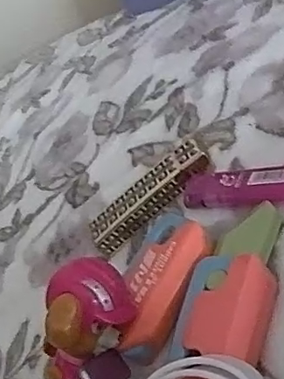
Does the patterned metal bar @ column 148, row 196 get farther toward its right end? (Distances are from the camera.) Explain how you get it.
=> Ends: right column 204, row 150; left column 94, row 245
Axis, left to right (right, down, forward): [0.75, -0.61, -0.23]
Result: no
